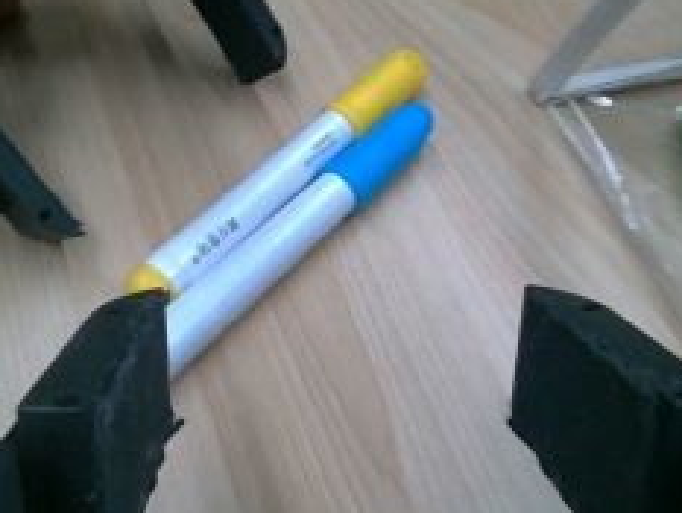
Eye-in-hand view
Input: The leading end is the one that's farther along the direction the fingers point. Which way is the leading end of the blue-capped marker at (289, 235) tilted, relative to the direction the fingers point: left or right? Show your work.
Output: Ends: right (431, 112); left (151, 354)
Axis, left to right (right, down, forward): x=0.63, y=-0.59, z=0.50
Fingers: x=-0.08, y=-0.26, z=0.96
Result: right
